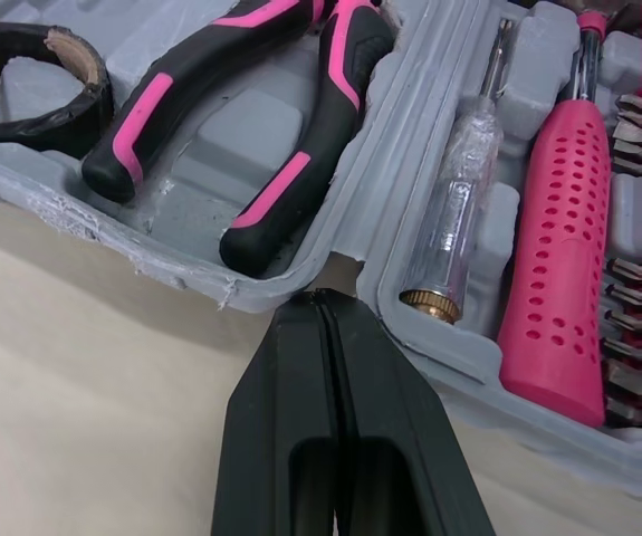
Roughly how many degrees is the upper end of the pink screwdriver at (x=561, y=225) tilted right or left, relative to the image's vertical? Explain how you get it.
Ends: upper (x=588, y=12); lower (x=537, y=414)
Result: right by 7°
